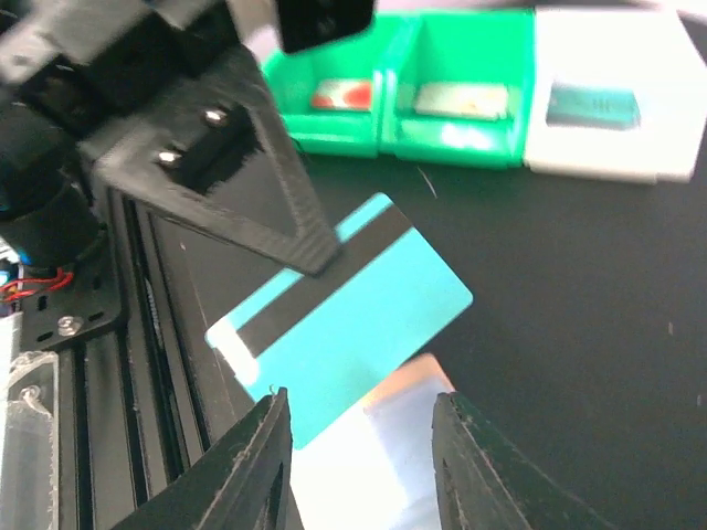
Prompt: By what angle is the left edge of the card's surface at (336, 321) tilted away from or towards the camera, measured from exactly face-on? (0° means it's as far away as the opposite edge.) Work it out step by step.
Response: Normal (right, down, forward): [0.00, -0.15, -0.99]
Result: Away by 2°.

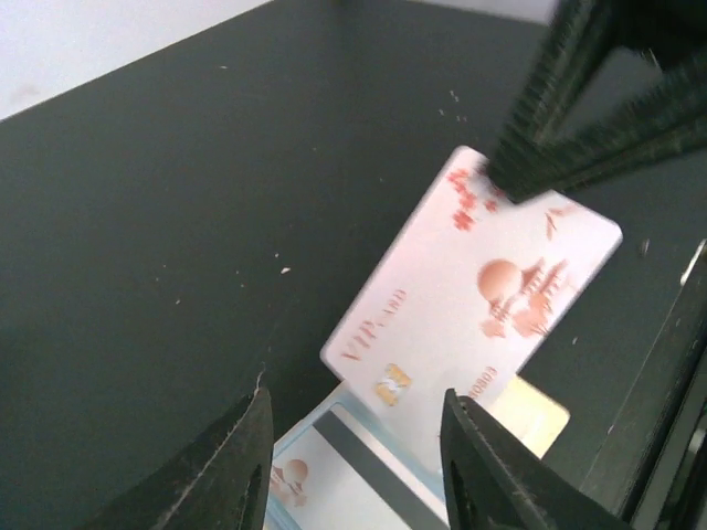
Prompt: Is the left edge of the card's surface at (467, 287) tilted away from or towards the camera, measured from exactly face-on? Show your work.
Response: Normal (right, down, forward): [-0.51, -0.13, -0.85]
Result: Away.

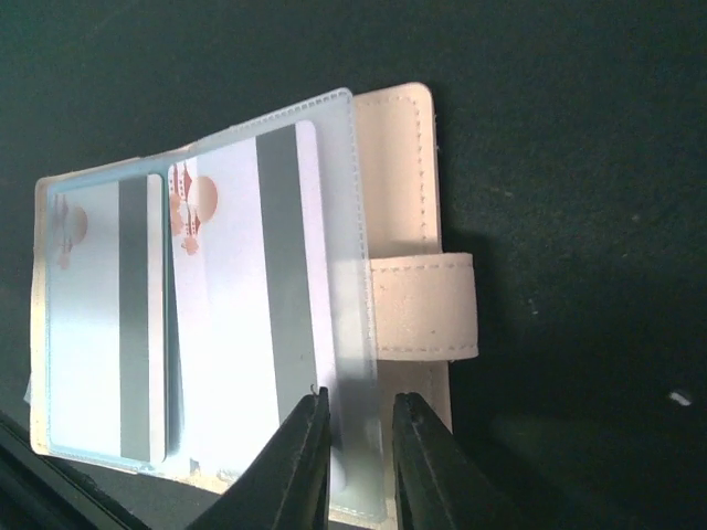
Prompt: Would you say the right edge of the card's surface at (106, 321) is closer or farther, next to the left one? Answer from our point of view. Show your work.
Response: Normal (right, down, forward): [-0.44, -0.01, -0.90]
Result: Closer.

